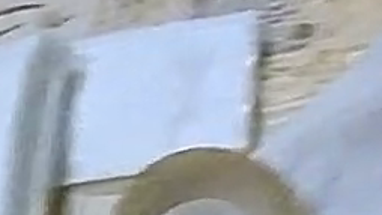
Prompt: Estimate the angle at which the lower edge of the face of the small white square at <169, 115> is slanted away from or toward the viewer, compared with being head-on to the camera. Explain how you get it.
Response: Normal (right, down, forward): (-0.30, -0.62, -0.72)
Result: toward by 41°

